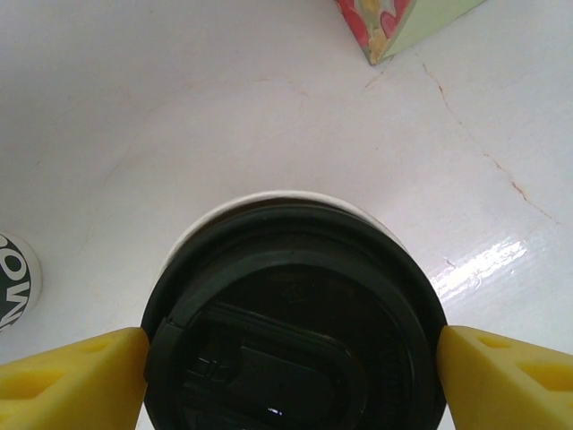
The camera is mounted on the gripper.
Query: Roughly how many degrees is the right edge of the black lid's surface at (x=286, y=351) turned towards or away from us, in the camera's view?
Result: 0°
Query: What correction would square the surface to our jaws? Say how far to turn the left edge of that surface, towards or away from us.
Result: turn it away from us by 1°
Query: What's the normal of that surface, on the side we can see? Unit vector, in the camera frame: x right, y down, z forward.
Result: (0.01, 0.06, -1.00)
